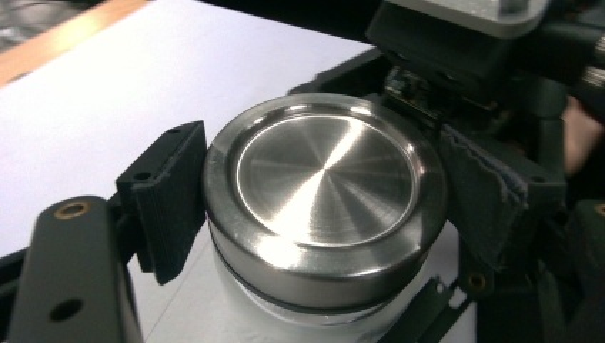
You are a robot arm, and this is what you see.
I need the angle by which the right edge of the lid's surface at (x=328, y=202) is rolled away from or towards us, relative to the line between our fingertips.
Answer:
2° away from us
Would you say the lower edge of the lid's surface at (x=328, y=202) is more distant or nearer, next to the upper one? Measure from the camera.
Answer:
nearer
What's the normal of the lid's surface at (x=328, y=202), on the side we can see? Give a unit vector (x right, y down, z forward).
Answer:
x=0.03, y=-0.62, z=-0.79
